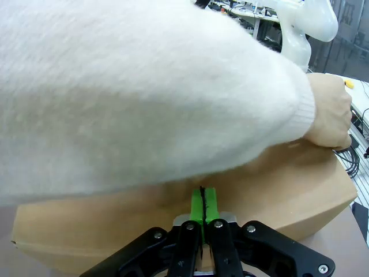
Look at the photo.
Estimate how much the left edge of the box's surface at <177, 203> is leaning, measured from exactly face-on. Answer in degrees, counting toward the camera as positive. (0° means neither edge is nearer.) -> 3
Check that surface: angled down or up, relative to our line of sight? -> up
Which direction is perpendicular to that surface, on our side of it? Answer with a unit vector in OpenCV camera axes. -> [0.07, -0.68, -0.73]
